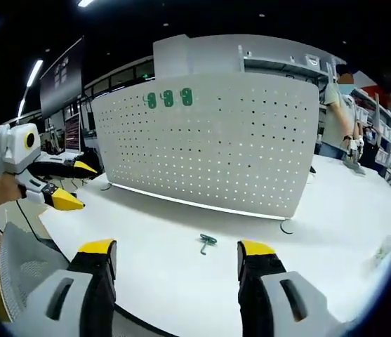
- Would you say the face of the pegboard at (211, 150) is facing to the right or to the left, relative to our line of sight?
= To the left.
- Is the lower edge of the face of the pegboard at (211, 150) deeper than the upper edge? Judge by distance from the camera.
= Yes.
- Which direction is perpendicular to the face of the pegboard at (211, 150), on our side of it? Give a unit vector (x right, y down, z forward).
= x=-0.33, y=0.40, z=-0.86
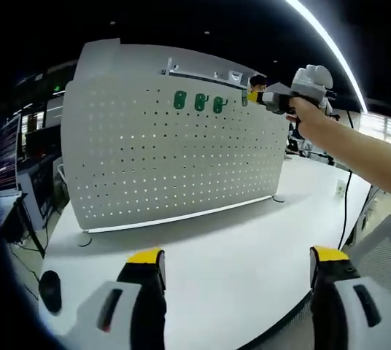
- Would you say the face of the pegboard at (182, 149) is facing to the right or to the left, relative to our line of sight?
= To the right.
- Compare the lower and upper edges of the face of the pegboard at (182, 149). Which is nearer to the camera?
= The upper edge.
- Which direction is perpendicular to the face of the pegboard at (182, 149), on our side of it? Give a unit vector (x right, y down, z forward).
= x=0.37, y=0.31, z=-0.87
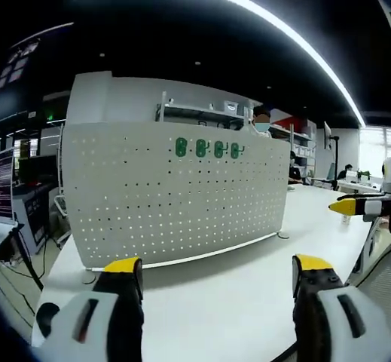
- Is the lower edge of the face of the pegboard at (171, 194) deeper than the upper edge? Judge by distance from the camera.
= Yes.
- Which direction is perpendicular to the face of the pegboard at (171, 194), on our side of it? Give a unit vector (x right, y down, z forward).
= x=0.37, y=0.15, z=-0.92
